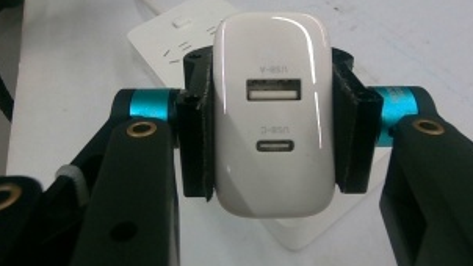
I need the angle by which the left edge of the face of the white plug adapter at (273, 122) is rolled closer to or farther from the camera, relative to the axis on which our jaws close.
Farther from the camera by 2 deg

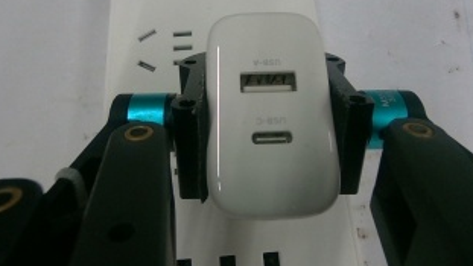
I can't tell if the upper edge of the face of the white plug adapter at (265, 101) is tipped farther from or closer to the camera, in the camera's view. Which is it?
Farther from the camera

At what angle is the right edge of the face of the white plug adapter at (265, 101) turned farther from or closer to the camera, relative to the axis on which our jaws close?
Closer to the camera by 3 deg

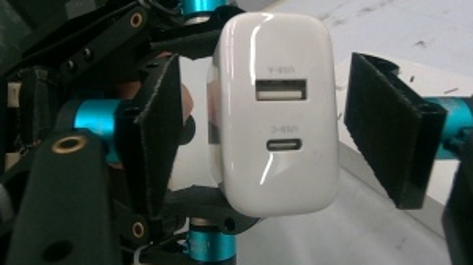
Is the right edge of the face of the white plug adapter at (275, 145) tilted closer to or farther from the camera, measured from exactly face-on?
Farther from the camera

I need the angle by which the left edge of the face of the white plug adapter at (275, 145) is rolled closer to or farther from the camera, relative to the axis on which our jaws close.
Closer to the camera by 11 deg

